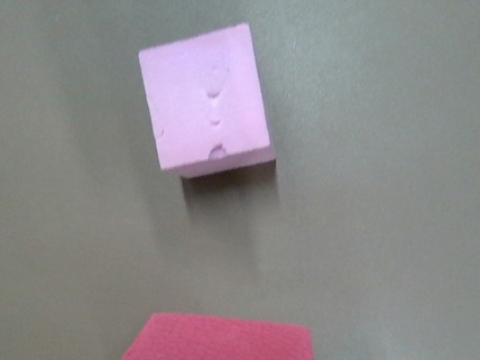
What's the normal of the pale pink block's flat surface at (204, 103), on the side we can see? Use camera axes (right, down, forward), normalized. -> (-0.11, -0.05, -0.99)
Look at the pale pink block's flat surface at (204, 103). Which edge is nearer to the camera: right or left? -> The right edge.
